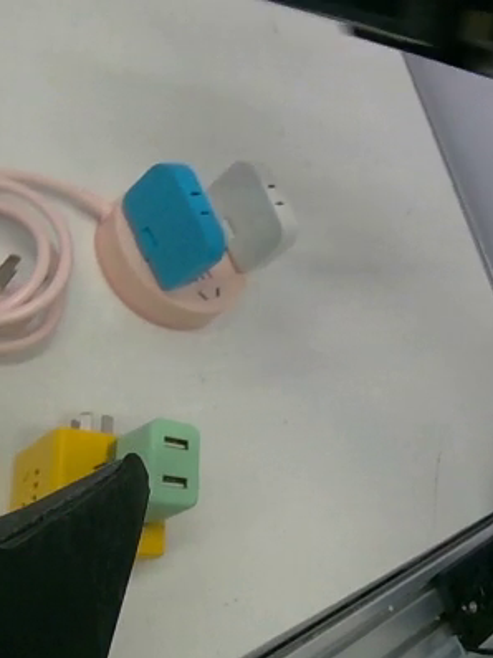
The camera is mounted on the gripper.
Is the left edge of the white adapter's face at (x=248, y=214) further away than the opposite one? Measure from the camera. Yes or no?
Yes

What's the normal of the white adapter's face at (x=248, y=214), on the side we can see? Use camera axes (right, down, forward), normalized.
(-0.72, 0.23, -0.65)

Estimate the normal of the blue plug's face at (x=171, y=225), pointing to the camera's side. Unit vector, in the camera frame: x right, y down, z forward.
(-0.64, 0.21, -0.74)

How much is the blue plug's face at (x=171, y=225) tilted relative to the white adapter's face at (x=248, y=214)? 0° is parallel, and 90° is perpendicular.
7 degrees

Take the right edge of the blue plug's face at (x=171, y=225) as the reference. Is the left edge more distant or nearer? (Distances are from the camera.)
More distant

